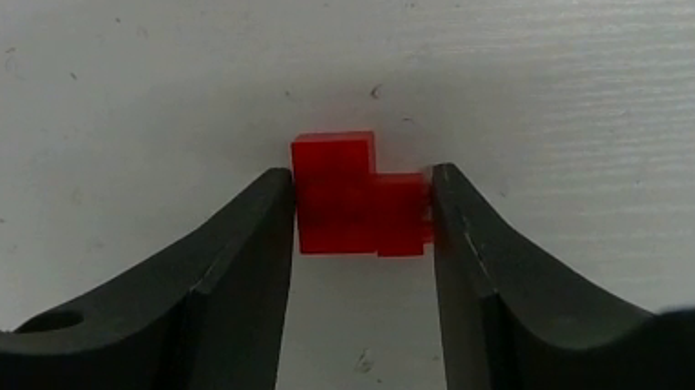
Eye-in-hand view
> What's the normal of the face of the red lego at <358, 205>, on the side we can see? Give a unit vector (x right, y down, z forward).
x=-0.10, y=0.25, z=-0.96
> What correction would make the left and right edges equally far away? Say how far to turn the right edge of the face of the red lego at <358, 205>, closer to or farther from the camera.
Turn it farther from the camera by 5°
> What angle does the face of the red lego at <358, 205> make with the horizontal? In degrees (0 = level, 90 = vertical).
4°
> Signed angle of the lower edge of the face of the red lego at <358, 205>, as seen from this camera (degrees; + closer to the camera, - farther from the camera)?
-15
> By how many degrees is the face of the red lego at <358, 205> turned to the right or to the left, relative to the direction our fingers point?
Left by 3°
